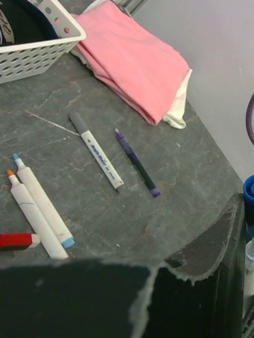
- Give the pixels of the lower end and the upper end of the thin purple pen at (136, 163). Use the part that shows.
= (157, 196) and (115, 128)
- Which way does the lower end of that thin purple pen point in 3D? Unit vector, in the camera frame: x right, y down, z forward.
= [0.49, 0.83, -0.26]
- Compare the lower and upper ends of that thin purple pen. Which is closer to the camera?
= Lower
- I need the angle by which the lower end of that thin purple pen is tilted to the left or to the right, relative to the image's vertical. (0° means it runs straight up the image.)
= Right by 32°
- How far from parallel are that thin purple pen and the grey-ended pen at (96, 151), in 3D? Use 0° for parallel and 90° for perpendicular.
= 3°
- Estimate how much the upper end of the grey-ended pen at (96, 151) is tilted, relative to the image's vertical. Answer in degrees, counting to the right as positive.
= -33
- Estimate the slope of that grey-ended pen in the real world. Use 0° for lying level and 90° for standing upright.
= 0°
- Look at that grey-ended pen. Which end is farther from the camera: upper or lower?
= Upper
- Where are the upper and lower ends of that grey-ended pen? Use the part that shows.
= (71, 113) and (120, 187)
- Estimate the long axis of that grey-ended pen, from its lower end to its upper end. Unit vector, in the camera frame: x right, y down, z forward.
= [-0.51, -0.83, 0.22]
